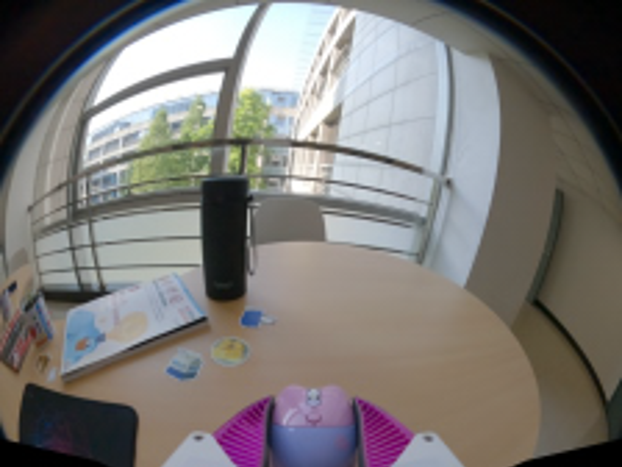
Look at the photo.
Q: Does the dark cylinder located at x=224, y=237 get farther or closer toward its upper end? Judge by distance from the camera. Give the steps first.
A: Ends: upper x=225, y=176; lower x=226, y=299
Axis, lower to upper (right, down, forward): (0.11, -0.97, -0.23)
Result: closer
